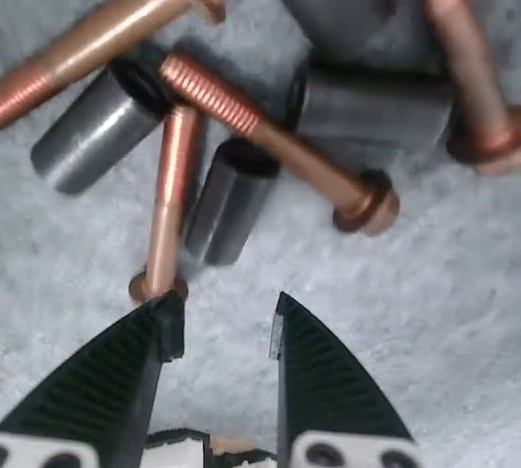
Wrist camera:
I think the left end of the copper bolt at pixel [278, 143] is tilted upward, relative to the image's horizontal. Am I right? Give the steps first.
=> Ends: left [164, 60]; right [391, 224]
Result: Yes
